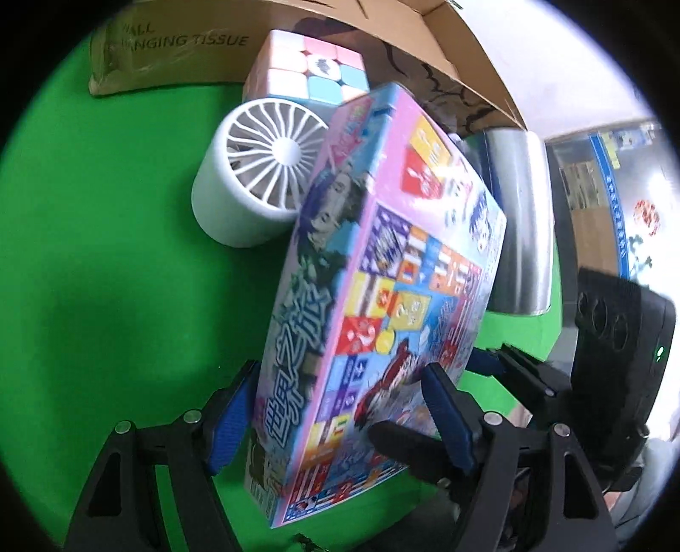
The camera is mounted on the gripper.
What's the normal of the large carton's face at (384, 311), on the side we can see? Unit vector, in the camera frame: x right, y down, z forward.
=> x=0.61, y=0.23, z=-0.76
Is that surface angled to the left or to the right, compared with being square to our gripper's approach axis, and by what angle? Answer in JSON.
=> {"direction": "right", "degrees": 37}
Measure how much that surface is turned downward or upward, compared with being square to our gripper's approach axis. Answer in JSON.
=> {"direction": "down", "degrees": 4}
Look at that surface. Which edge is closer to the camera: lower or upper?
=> upper
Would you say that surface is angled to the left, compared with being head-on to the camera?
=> no
